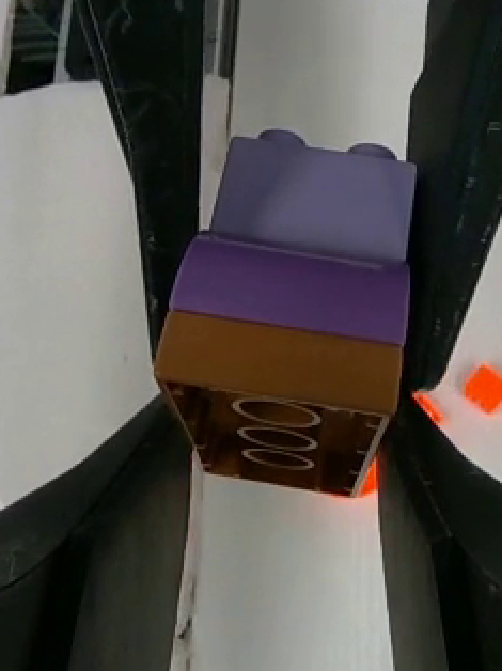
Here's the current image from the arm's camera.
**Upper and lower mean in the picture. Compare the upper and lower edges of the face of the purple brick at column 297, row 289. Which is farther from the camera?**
upper

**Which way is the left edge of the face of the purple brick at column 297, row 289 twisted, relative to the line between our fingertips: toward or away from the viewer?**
toward

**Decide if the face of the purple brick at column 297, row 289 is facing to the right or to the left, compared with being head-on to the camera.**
right

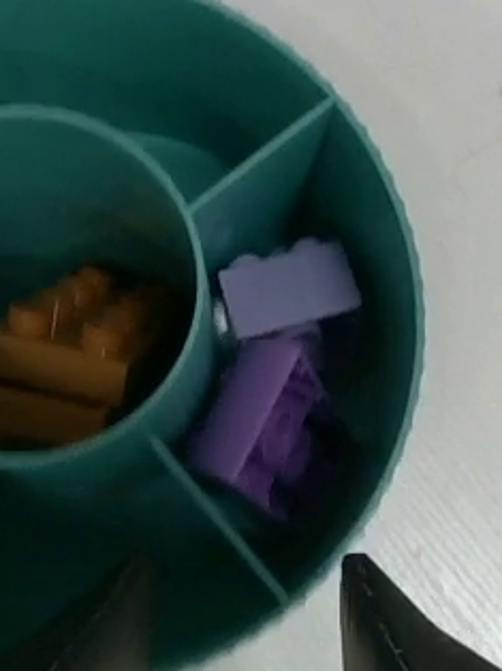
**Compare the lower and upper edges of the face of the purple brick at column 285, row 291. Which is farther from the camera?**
upper

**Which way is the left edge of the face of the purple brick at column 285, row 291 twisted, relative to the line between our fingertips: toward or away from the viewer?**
toward

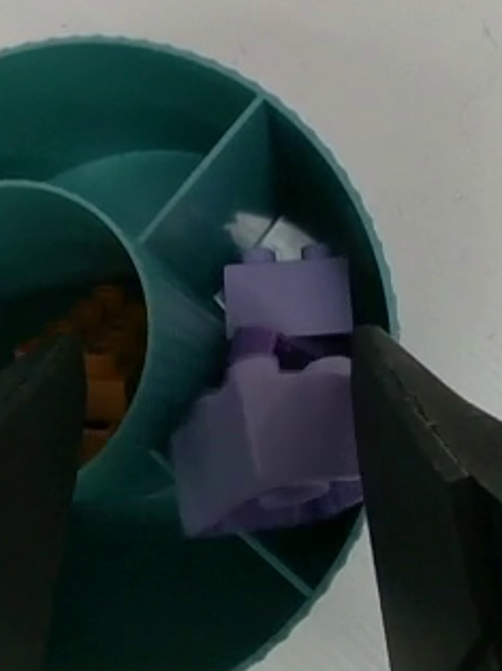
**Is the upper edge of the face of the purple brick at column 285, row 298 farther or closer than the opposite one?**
farther

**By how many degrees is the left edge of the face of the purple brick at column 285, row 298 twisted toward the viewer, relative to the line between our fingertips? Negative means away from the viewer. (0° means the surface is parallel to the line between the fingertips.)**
3

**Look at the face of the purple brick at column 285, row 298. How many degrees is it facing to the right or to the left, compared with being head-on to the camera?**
right by 5°

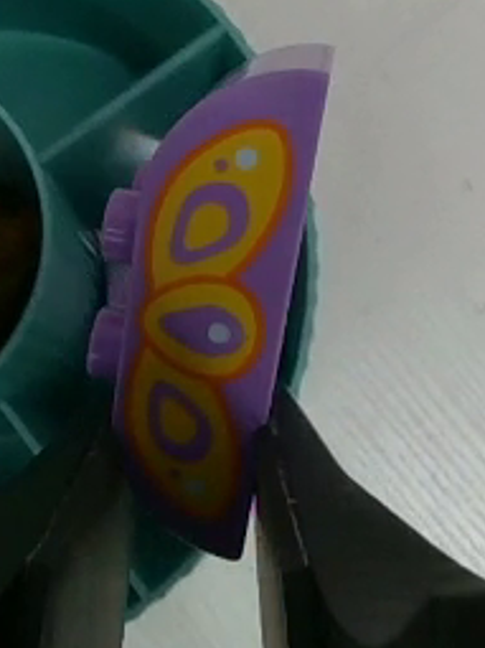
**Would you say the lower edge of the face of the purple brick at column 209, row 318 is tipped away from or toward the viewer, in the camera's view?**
away

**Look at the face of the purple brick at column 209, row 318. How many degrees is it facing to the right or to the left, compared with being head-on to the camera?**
left by 12°

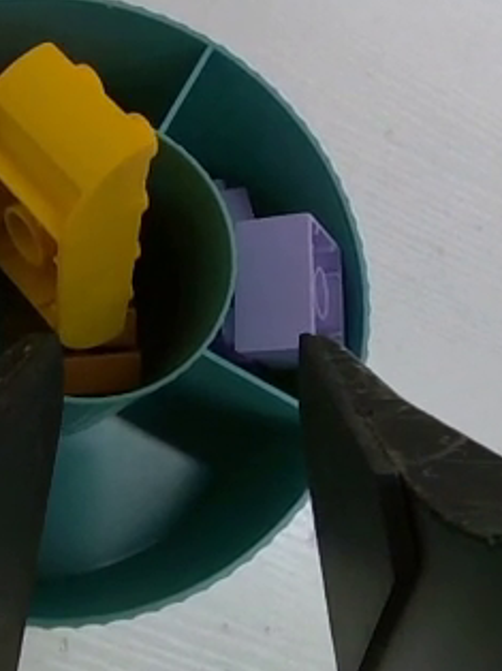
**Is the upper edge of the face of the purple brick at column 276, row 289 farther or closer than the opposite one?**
farther

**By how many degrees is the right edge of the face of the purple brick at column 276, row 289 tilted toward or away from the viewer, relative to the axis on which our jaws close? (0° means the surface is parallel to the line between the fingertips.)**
toward by 15°

